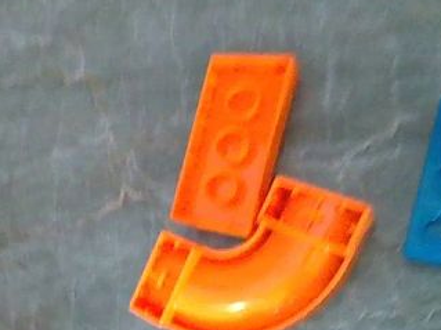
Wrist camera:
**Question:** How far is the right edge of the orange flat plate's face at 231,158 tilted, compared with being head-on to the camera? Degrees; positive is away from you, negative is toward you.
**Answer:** -19

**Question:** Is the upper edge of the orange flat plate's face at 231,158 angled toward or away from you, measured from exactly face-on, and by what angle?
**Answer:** 18 deg away from me

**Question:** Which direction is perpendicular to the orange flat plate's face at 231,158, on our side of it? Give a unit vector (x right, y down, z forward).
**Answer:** [-0.33, -0.28, -0.90]

